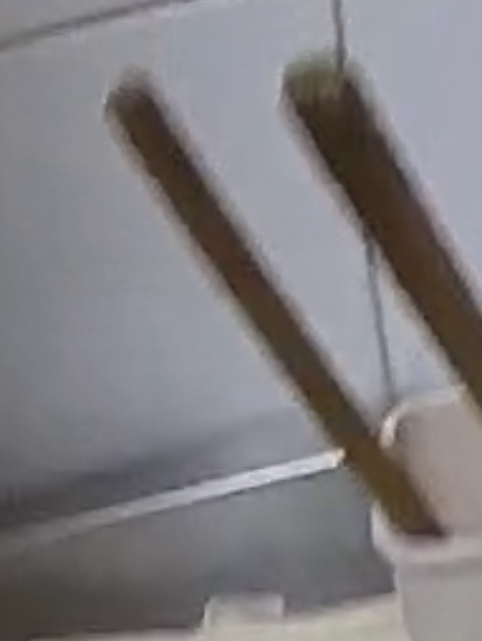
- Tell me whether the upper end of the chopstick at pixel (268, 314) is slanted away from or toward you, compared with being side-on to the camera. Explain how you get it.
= Ends: upper (117, 83); lower (429, 542)
Axis, lower to upper (right, down, forward): (-0.51, -0.68, -0.53)
Result: toward
